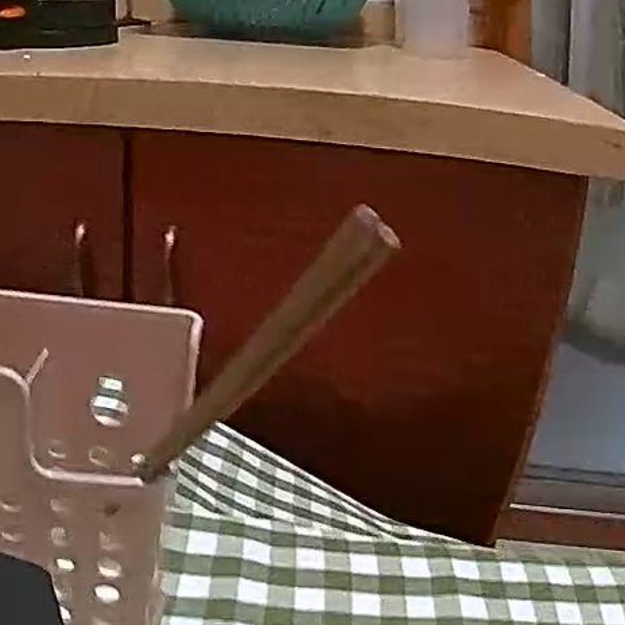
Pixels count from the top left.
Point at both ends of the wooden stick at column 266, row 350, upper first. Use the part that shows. column 382, row 220 and column 143, row 474
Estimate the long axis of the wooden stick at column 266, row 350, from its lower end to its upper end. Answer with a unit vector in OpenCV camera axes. (0.57, -0.59, -0.58)
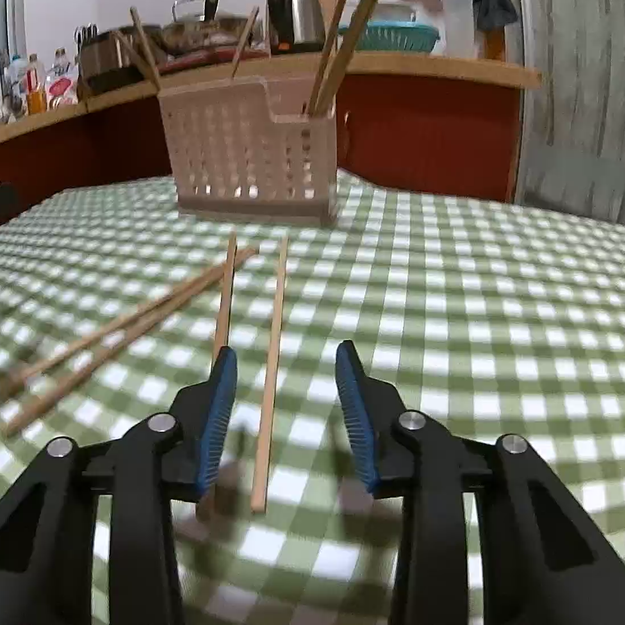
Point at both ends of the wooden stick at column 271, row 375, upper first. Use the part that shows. column 285, row 236 and column 257, row 512
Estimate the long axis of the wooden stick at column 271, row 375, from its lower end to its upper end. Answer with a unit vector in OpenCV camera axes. (-0.02, -0.60, 0.80)
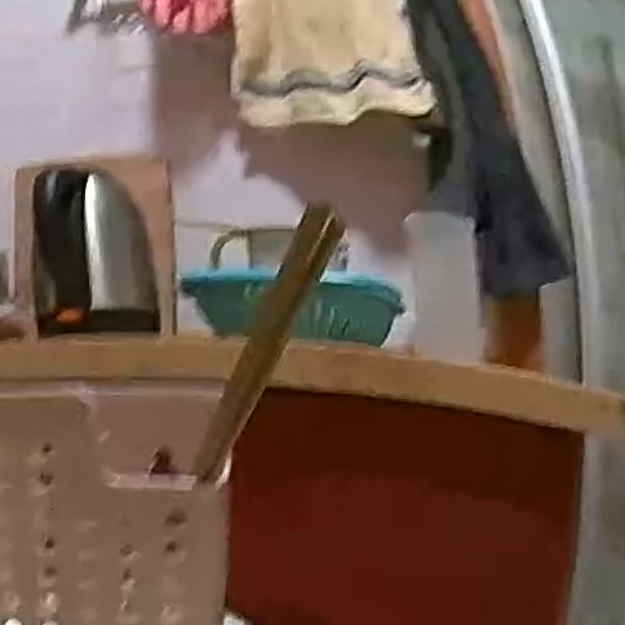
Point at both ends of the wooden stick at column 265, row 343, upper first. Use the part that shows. column 329, row 208 and column 197, row 479
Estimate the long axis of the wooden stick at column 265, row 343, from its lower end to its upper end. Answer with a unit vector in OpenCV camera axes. (0.46, -0.85, -0.27)
